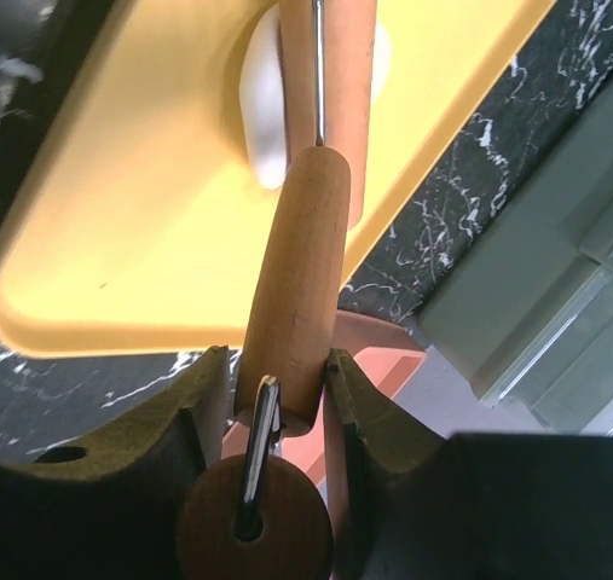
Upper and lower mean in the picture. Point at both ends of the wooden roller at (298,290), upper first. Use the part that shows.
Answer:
(324,147) and (272,433)
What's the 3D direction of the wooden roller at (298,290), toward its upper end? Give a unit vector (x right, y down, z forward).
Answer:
[0.15, -0.85, 0.50]
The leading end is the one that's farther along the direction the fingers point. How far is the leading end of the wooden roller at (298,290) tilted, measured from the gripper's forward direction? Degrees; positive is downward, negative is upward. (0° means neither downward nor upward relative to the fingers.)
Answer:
-10
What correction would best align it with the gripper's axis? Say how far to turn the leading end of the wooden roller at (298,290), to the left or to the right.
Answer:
Turn it 10 deg to the left
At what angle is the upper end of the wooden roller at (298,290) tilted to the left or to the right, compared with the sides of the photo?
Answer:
10 deg to the right
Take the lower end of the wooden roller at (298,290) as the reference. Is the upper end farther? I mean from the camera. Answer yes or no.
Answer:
Yes
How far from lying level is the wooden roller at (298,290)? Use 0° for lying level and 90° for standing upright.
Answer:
41 deg
